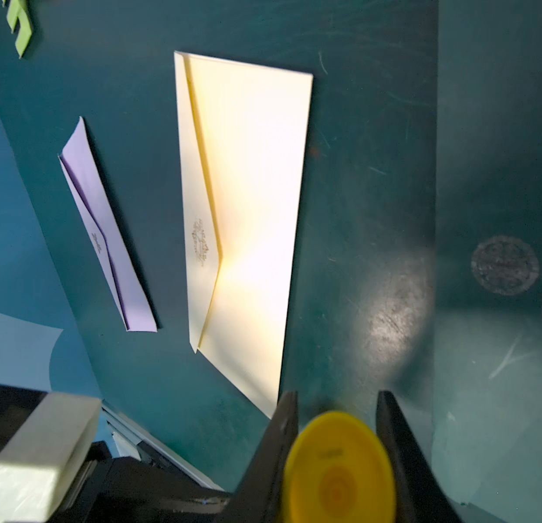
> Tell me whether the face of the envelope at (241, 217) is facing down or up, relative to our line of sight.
Down
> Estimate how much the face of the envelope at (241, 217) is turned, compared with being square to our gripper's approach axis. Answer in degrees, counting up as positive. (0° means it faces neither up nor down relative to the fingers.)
8
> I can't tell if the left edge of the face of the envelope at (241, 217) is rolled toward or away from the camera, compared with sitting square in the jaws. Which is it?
Away
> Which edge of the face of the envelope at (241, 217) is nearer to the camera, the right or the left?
Right
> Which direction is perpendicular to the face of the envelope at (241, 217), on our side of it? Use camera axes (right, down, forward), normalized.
x=-0.71, y=0.29, z=-0.64
